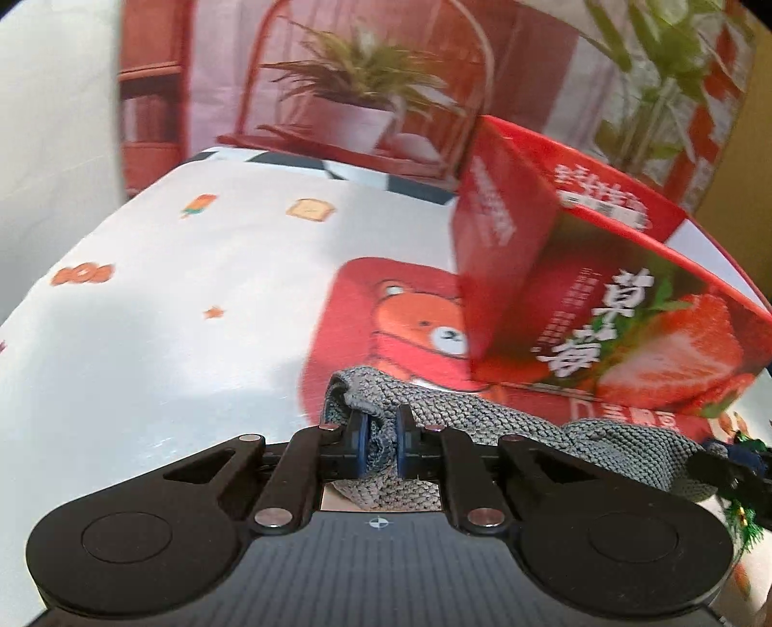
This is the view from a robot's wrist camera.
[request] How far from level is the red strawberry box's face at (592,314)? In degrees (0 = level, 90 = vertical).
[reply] 90 degrees
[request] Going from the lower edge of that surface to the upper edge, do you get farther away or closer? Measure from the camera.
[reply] closer
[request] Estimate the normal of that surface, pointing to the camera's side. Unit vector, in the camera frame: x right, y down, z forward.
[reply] x=-0.10, y=0.65, z=-0.75
